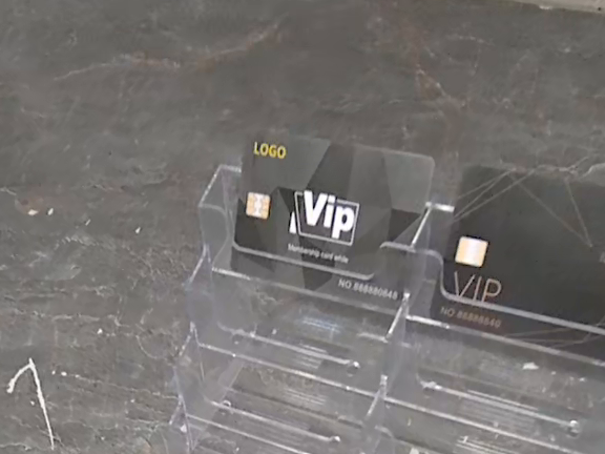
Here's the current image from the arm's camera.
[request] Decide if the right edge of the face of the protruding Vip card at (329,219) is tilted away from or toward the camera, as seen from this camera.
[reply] Toward the camera
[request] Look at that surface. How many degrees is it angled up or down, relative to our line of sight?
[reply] 1° up
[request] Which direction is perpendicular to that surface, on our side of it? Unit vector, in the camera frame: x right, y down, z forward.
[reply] x=-0.39, y=0.00, z=-0.92
